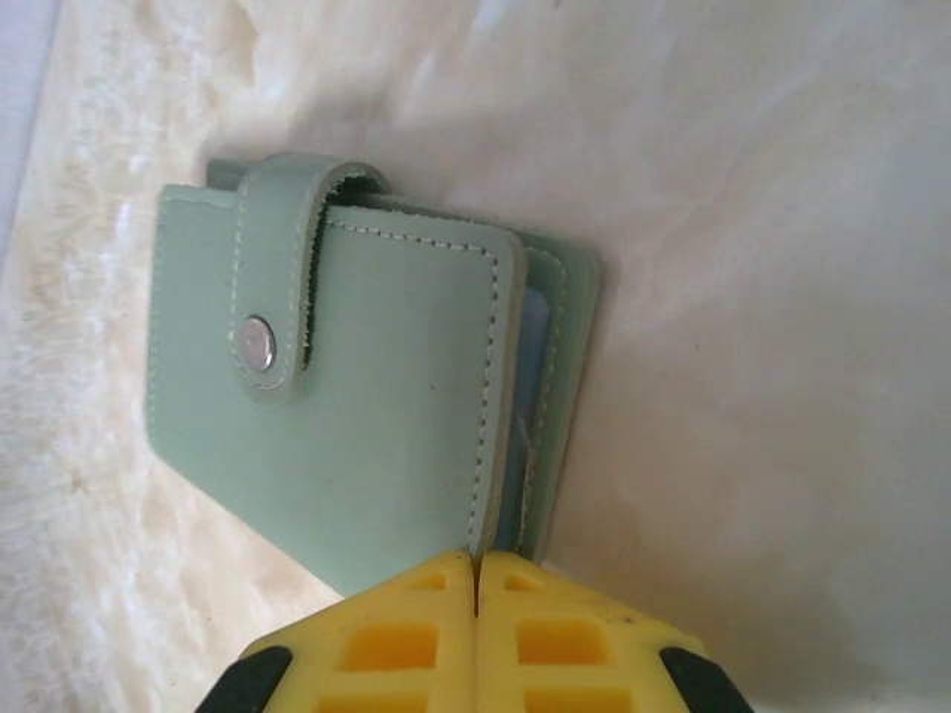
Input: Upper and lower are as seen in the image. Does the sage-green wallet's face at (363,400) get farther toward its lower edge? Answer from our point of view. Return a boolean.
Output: True
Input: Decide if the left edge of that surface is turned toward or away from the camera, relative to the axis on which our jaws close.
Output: Away
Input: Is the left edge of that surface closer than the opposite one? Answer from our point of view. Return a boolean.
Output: False
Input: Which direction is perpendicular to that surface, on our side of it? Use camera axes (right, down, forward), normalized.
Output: x=-0.60, y=0.15, z=-0.78
